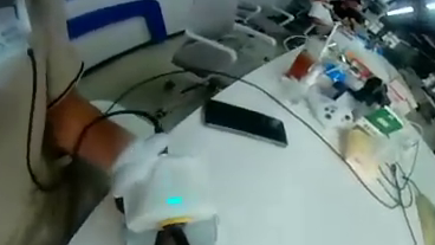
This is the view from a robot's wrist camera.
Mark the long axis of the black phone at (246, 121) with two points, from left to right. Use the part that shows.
(202, 110) and (290, 135)
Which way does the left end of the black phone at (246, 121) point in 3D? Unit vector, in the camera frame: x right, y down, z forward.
[-0.94, -0.24, -0.23]
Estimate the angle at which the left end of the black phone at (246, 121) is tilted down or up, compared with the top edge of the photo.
Up by 16°.
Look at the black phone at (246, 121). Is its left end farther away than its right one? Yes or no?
No.
